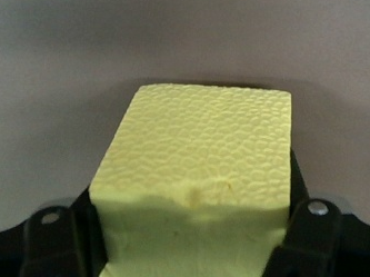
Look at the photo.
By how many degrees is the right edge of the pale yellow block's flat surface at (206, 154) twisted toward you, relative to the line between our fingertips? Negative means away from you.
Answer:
-1
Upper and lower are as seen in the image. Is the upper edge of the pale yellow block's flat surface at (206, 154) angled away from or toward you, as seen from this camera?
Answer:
away from me
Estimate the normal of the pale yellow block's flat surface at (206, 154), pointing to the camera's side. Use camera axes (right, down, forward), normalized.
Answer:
(-0.04, -0.80, -0.60)
